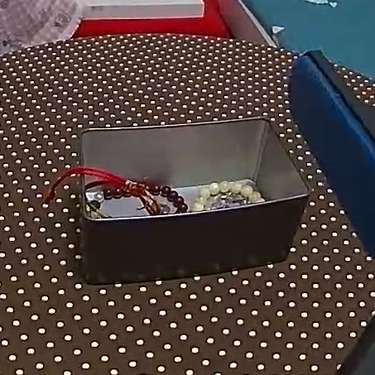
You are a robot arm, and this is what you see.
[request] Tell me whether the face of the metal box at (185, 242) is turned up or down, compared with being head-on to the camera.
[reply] down
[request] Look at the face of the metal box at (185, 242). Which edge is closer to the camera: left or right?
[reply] the left edge
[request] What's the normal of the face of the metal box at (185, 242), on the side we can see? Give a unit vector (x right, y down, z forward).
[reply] x=0.20, y=0.68, z=-0.71
